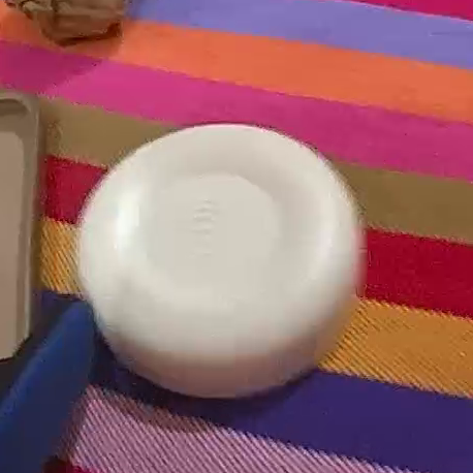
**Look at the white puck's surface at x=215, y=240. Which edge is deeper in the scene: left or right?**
left

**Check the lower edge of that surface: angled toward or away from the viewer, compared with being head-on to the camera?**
toward

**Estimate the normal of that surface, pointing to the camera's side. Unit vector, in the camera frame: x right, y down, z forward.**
(-0.19, -0.49, -0.85)

